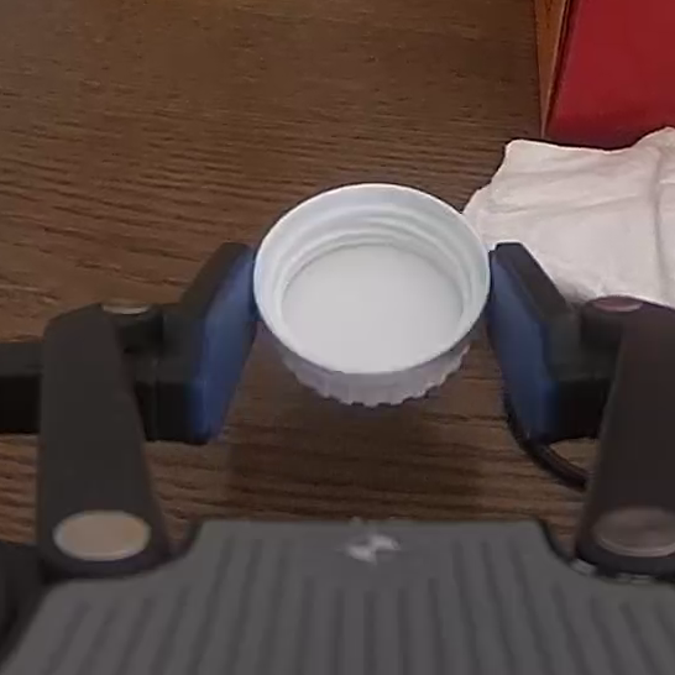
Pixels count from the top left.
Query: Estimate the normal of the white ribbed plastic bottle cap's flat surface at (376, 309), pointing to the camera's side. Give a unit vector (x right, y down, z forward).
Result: (-0.06, -0.59, -0.81)
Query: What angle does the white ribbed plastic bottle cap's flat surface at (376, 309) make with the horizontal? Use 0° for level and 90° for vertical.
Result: 6°
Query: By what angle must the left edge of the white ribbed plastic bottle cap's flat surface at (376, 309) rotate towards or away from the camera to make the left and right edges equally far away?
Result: turn it 2° towards the camera
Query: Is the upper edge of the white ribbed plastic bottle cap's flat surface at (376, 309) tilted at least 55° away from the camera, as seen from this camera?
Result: no
